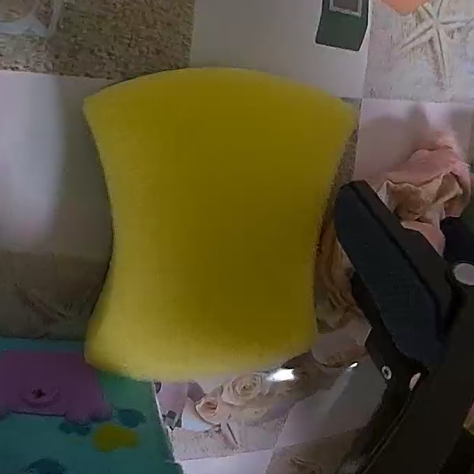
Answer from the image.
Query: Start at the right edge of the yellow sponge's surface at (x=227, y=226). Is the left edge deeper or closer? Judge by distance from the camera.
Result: closer
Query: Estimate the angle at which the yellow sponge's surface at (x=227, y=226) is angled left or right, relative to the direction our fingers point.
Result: 6° right
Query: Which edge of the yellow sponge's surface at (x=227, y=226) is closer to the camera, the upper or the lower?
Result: the upper edge
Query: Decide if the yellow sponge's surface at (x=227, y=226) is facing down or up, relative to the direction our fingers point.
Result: up
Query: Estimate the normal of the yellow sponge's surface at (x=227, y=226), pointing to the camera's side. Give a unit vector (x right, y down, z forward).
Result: [0.29, 0.39, -0.88]
